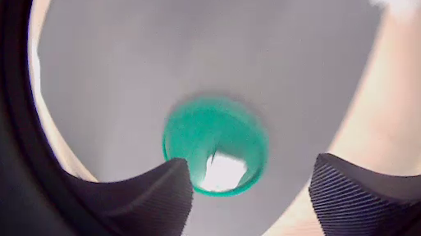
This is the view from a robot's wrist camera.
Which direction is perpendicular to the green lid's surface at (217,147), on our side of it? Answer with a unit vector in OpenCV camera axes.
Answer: [-0.01, 0.13, -0.99]
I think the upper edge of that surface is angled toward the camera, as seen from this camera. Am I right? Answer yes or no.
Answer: yes
